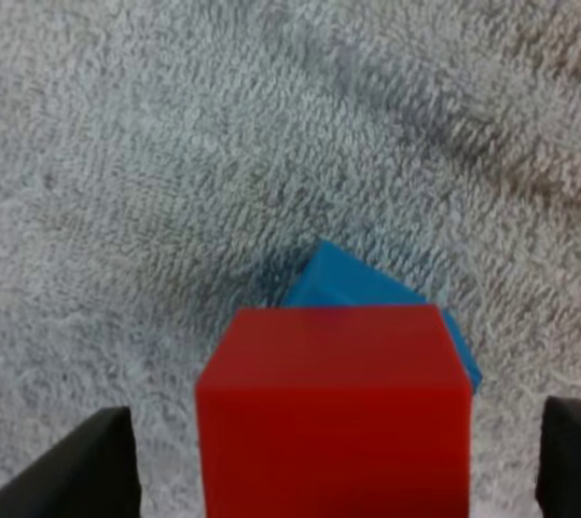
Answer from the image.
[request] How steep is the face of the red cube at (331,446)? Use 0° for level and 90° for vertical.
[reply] 8°.
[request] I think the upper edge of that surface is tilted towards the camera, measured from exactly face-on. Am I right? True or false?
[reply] True.
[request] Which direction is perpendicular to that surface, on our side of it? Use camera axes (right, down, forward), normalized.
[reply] (-0.04, 0.17, -0.98)
